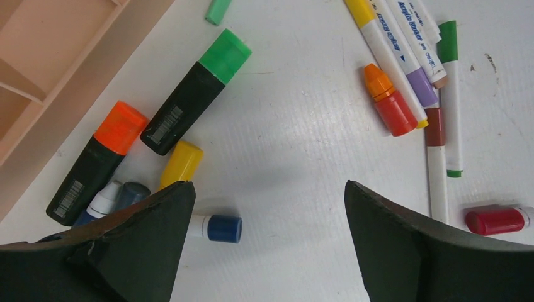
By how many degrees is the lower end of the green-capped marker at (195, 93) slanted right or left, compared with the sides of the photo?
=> left by 39°
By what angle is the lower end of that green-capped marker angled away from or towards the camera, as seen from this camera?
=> away by 6°
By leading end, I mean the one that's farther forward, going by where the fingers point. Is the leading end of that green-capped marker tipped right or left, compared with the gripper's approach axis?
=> right
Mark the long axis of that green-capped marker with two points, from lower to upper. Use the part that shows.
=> (150, 148) and (239, 39)
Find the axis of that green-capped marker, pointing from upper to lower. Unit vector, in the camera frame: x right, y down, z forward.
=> [-0.65, 0.76, 0.08]
